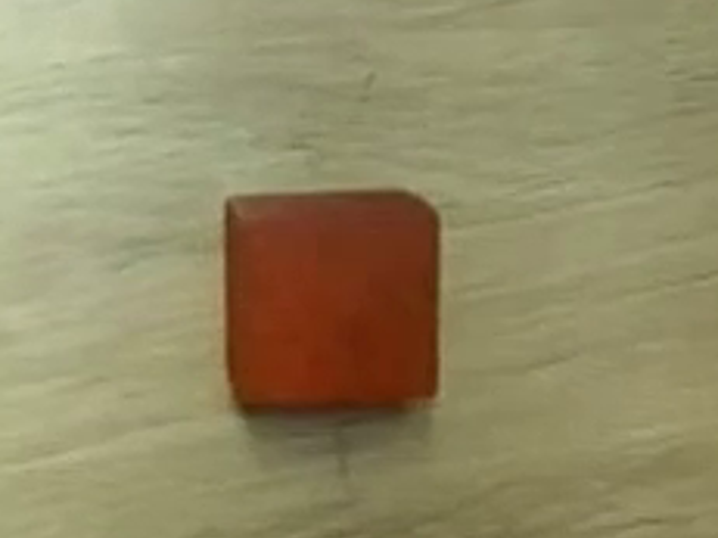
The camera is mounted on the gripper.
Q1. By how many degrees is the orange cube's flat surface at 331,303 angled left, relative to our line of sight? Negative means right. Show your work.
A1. Normal (right, down, forward): [0.14, 0.14, -0.98]
Result: -8

